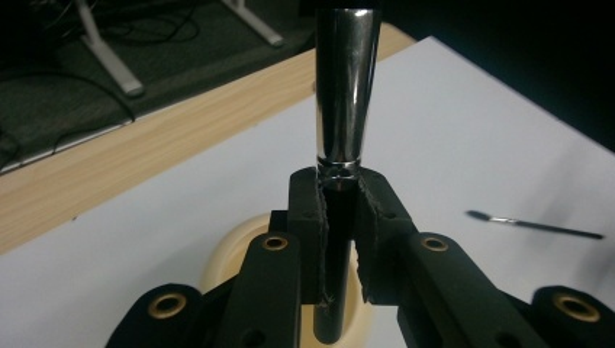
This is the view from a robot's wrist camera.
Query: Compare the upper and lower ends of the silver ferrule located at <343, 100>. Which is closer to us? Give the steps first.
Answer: Ends: upper <347, 9>; lower <339, 181>
Axis, lower to upper (right, down, forward): (-0.02, -0.84, -0.55)
Result: upper
